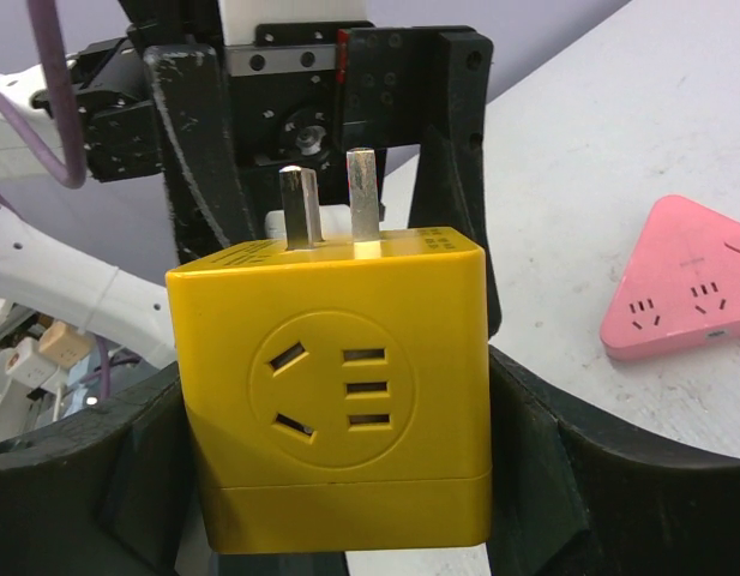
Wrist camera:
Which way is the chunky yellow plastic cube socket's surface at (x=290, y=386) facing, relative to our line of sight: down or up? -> Down
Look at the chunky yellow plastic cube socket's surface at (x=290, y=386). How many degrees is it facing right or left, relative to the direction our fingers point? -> 3° left
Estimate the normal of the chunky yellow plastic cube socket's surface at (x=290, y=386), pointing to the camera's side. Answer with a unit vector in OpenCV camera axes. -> x=-0.02, y=0.16, z=-0.99
